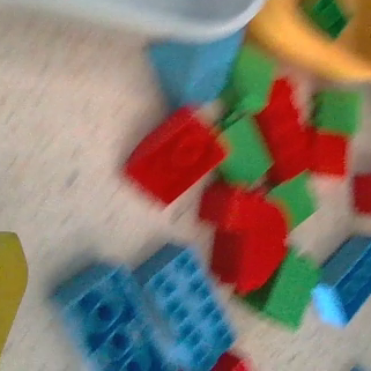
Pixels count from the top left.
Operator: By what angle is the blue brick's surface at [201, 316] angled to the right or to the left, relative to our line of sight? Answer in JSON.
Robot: {"direction": "right", "degrees": 33}
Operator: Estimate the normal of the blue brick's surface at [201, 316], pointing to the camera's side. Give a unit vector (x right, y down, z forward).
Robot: (0.49, 0.05, -0.87)
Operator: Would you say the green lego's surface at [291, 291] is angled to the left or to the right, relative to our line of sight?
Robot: right
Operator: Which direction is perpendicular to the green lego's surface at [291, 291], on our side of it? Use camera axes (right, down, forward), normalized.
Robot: (0.52, 0.05, -0.85)
